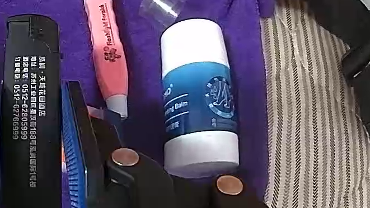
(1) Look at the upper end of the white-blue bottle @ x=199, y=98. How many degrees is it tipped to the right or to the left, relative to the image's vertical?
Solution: left by 3 degrees
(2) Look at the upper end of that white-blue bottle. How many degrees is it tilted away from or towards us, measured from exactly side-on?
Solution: away by 24 degrees
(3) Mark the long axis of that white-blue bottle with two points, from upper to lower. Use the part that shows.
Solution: x=192, y=19 and x=201, y=177
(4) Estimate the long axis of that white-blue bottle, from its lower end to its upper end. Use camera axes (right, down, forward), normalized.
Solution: x=-0.05, y=-0.93, z=0.37
